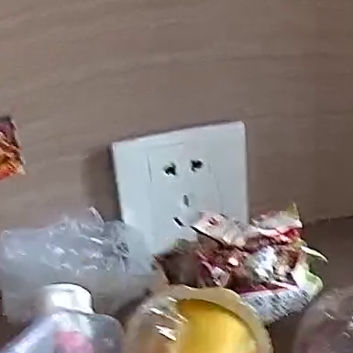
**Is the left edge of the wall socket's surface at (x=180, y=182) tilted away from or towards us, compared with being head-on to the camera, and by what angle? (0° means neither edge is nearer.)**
Towards by 16°.

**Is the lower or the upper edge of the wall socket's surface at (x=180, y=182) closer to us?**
Upper.

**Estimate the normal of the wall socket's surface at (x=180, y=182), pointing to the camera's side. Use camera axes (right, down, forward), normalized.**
[0.26, 0.20, -0.95]

